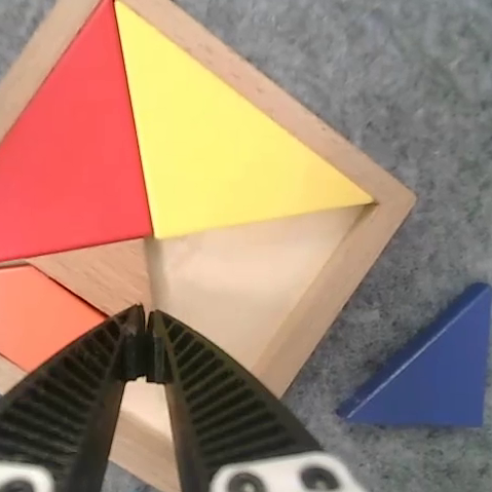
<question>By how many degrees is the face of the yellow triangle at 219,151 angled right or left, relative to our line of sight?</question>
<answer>right by 13 deg</answer>
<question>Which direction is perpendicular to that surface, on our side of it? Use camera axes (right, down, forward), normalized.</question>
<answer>x=0.28, y=0.07, z=-0.96</answer>
